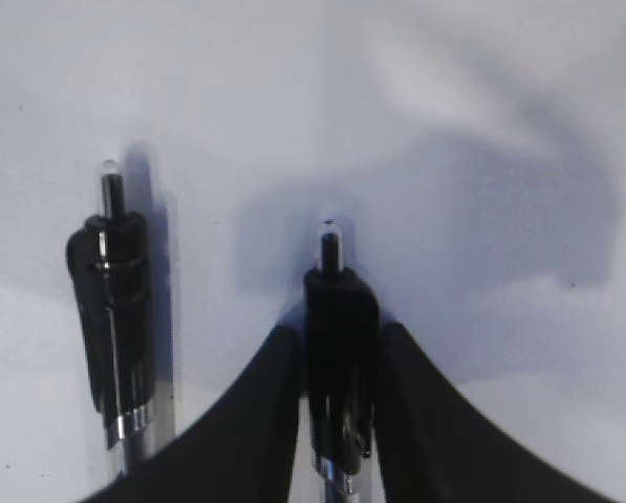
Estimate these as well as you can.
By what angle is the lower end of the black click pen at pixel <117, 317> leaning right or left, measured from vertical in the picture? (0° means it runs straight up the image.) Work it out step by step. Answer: Ends: lower <132, 472>; upper <101, 170>
Result: 6 degrees right
